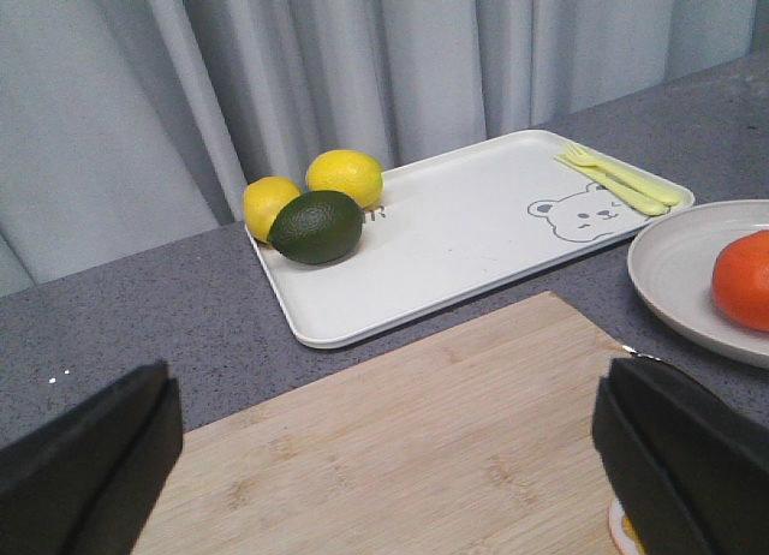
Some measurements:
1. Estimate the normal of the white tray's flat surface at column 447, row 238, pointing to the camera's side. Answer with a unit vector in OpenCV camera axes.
[-0.15, -0.83, -0.54]
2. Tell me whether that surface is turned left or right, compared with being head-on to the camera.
Left
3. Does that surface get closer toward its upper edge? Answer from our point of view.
No
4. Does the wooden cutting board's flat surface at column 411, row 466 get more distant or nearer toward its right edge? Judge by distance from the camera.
Nearer
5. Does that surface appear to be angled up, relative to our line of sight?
Yes
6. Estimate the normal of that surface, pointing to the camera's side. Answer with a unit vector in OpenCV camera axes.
[-0.14, -0.82, -0.55]
